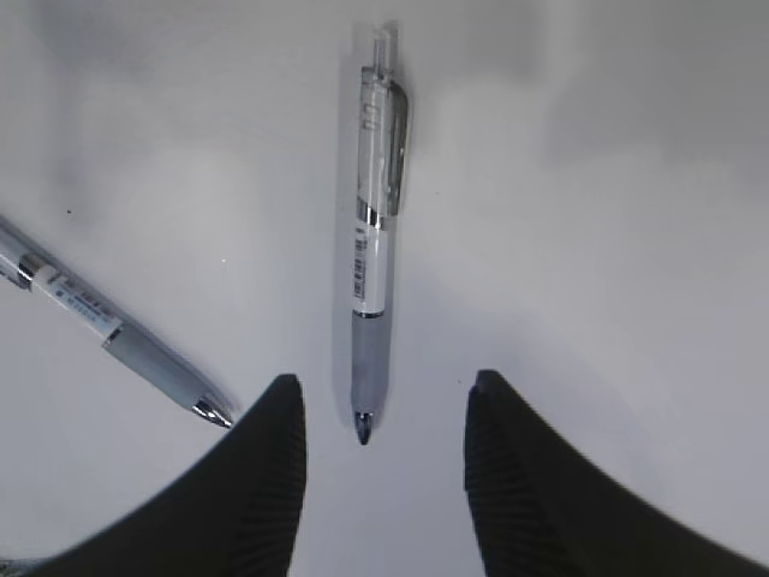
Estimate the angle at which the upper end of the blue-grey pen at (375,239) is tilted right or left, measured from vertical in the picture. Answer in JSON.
{"direction": "right", "degrees": 3}
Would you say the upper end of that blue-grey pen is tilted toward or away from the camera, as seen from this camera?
toward
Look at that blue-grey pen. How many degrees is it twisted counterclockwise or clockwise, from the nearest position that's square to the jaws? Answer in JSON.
{"direction": "clockwise", "degrees": 3}
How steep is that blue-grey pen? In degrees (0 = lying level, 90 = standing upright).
1 deg
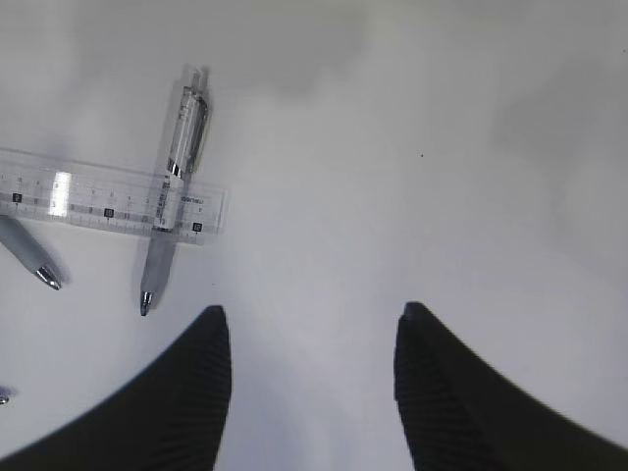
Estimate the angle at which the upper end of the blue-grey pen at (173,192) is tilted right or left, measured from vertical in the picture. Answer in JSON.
{"direction": "right", "degrees": 13}
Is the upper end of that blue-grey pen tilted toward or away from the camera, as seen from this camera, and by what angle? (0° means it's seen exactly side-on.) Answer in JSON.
{"direction": "toward", "degrees": 7}
